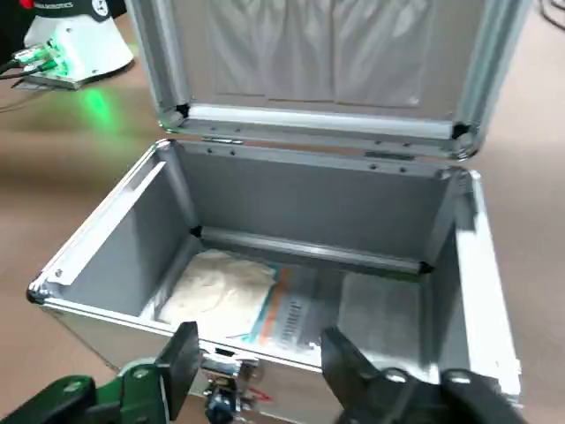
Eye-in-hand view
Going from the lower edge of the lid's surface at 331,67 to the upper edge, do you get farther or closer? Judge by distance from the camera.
Closer.
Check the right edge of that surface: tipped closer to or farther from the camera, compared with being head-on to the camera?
Closer to the camera.
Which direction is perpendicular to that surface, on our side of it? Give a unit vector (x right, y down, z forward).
x=-0.27, y=0.65, z=-0.71
